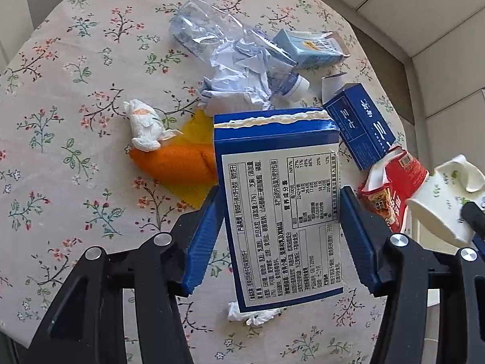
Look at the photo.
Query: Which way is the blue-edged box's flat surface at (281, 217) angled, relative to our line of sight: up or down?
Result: down
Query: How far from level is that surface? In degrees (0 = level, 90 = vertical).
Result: 25°
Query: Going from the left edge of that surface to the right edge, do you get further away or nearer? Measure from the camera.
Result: further away
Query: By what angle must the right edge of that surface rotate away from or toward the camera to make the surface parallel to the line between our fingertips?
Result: turn it toward the camera by 16°
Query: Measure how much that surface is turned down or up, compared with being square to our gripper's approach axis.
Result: up by 15°
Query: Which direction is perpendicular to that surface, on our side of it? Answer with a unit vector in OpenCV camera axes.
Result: [0.14, 0.20, -0.97]
